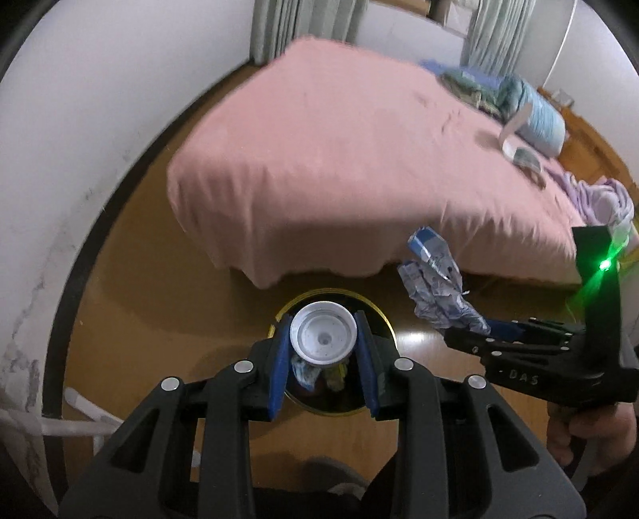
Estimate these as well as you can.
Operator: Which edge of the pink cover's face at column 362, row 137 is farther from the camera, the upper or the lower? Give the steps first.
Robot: Normal (right, down, forward): [0.18, -0.52, -0.83]
Result: the upper edge
